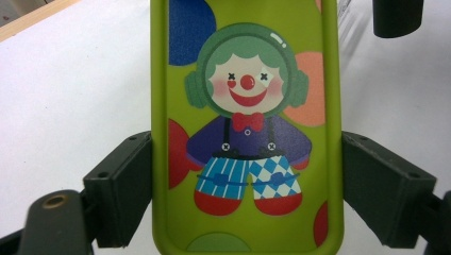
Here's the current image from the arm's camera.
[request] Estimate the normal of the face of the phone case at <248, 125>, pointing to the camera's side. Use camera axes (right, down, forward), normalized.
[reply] (0.02, -0.04, -1.00)
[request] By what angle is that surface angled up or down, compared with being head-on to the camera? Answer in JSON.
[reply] {"direction": "up", "degrees": 3}
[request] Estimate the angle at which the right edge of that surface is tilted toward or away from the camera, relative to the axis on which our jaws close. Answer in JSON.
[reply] {"direction": "away", "degrees": 1}
